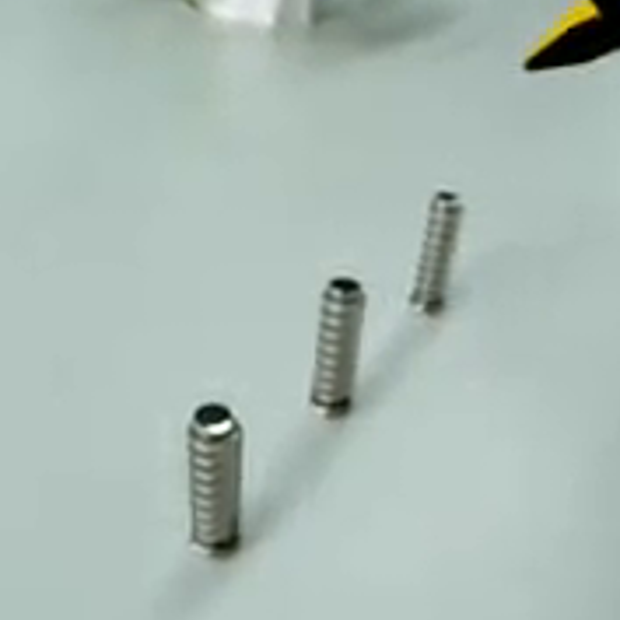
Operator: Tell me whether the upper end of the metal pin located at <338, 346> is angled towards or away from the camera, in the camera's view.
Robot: Towards.
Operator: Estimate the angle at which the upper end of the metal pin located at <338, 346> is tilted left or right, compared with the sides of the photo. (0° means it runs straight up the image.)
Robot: Right by 7 degrees.
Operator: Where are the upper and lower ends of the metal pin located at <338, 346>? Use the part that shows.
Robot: <346, 277> and <329, 415>
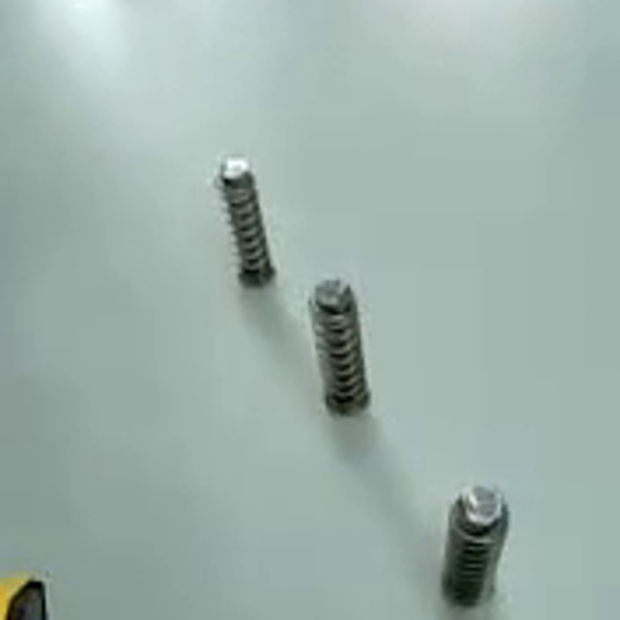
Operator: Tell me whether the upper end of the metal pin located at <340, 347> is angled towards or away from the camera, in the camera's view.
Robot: Towards.
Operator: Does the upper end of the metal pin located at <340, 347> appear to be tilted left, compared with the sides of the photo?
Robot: Yes.
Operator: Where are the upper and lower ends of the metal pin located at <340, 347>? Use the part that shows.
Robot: <330, 281> and <350, 413>
